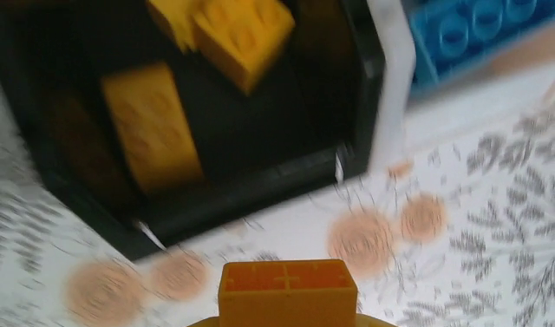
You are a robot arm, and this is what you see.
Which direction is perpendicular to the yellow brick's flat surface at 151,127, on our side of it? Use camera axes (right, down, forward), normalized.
[0.24, -0.08, -0.97]

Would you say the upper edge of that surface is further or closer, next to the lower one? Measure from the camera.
further

